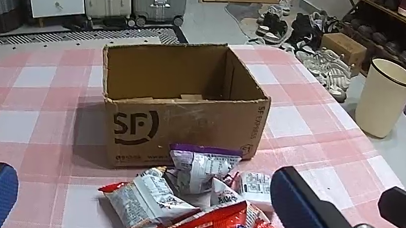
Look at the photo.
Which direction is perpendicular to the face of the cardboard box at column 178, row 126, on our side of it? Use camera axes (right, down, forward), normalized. x=0.20, y=0.60, z=-0.78
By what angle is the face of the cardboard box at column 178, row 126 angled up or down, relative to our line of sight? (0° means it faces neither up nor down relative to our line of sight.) Down by 39 degrees
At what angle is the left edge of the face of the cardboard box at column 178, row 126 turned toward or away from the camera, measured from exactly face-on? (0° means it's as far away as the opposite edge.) Toward by 10 degrees
